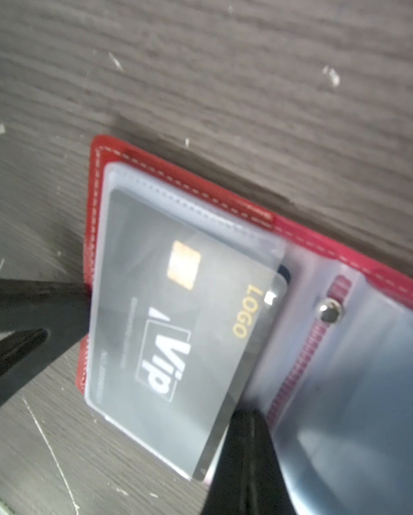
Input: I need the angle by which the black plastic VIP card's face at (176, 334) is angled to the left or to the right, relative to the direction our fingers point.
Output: to the left by 22 deg
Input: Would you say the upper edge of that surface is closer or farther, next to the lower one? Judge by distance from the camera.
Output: closer
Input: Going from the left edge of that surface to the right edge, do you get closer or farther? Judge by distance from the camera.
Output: closer
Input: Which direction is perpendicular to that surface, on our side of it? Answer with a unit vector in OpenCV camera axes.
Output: x=-0.49, y=0.26, z=-0.83
